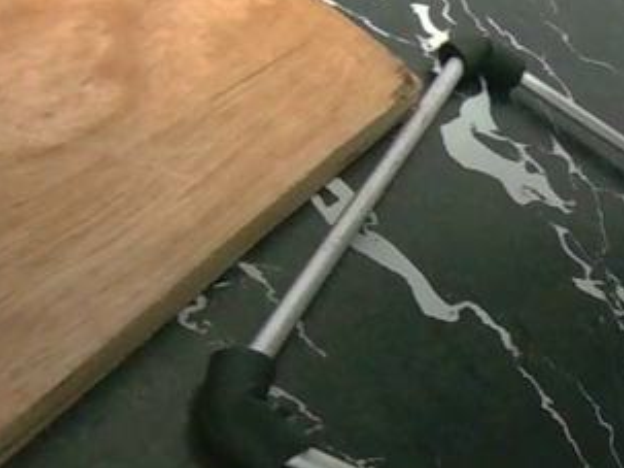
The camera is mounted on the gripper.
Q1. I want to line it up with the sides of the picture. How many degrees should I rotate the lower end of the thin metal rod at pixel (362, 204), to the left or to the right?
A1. turn it to the right by 34°

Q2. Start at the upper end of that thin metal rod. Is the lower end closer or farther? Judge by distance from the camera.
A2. closer

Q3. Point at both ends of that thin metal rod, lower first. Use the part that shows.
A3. (261, 353) and (460, 61)

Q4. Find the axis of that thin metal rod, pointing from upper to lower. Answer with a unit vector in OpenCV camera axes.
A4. [-0.42, 0.64, -0.64]

